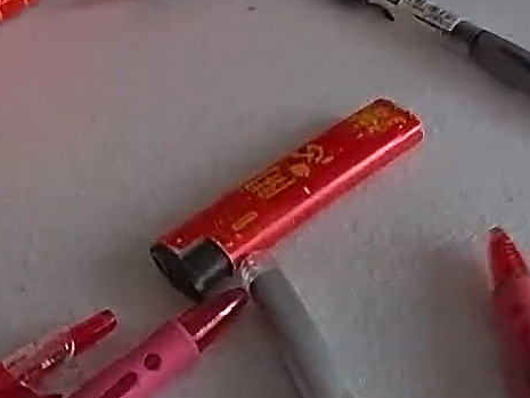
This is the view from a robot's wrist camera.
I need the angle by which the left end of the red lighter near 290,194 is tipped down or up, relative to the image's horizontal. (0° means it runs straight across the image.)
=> 36° down
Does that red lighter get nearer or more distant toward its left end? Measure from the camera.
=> nearer
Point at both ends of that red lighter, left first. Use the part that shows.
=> 170,284 and 413,109
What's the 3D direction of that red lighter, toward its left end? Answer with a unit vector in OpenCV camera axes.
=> [-0.74, 0.53, -0.41]
